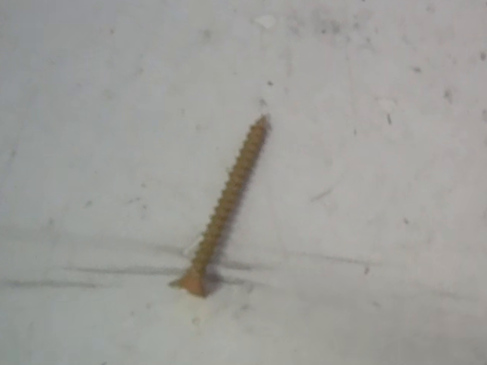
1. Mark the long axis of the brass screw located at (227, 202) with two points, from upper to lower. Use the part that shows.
(266, 116) and (187, 292)
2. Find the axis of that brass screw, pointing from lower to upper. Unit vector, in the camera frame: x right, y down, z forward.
[0.40, -0.89, 0.20]
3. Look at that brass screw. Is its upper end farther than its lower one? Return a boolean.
True
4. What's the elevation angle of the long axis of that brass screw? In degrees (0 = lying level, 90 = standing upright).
4 degrees
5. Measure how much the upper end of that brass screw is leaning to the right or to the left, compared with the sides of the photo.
Right by 24 degrees
